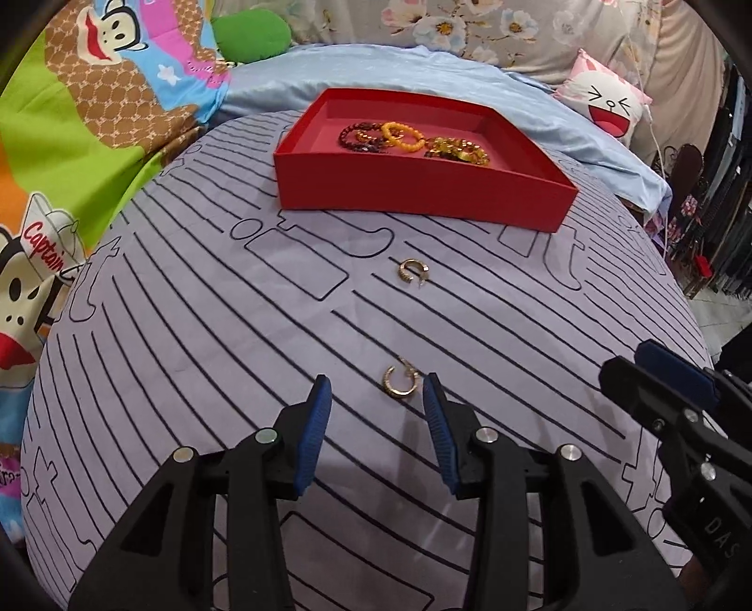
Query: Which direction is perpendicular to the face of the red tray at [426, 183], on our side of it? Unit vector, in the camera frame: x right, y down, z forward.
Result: [-0.01, 0.83, -0.55]
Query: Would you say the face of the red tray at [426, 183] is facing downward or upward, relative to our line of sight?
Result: Downward.
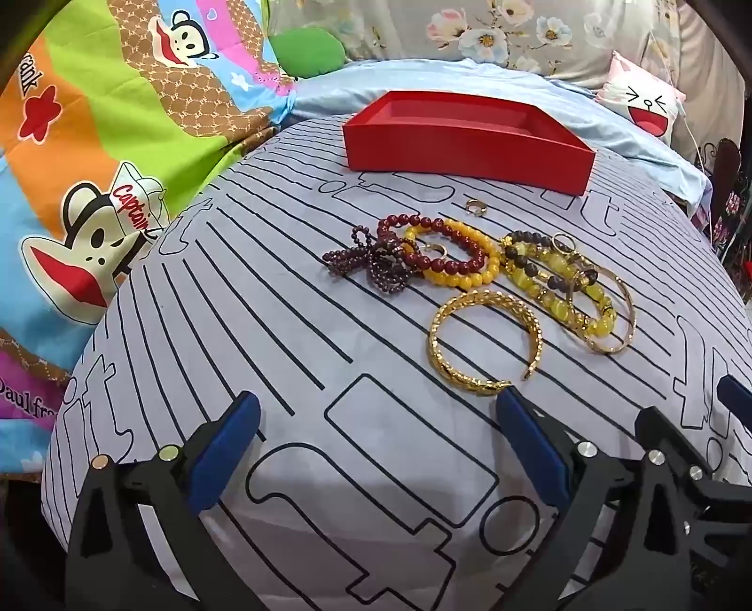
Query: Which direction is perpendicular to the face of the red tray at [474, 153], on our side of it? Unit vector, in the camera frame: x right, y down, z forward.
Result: [-0.16, 0.78, -0.60]
